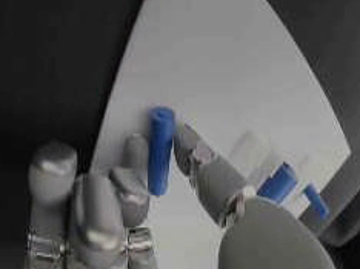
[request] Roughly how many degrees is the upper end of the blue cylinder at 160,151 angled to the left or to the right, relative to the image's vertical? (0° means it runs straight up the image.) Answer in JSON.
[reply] {"direction": "right", "degrees": 5}
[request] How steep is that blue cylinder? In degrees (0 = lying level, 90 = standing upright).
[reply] 1 degree
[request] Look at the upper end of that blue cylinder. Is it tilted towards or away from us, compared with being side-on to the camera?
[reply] towards
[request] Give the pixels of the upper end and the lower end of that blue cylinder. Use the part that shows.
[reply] 164,107 and 157,194
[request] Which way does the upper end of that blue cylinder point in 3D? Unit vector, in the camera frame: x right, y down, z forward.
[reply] (0.14, -0.85, -0.51)
